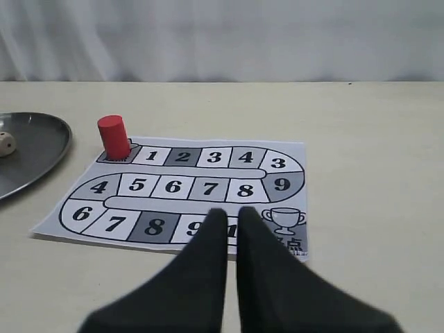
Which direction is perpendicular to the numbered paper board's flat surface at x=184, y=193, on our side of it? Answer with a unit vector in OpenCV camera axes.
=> [-0.06, -0.80, -0.59]
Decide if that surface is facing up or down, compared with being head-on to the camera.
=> Up
